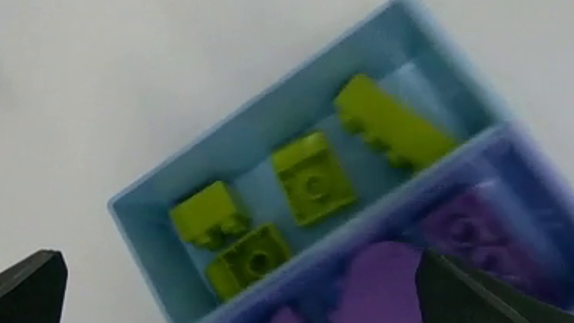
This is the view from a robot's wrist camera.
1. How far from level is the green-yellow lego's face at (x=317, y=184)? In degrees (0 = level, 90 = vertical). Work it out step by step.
Normal (right, down, forward): [-0.34, -0.20, -0.92]
Up: [-0.24, -0.23, -0.94]
Result: 6 degrees
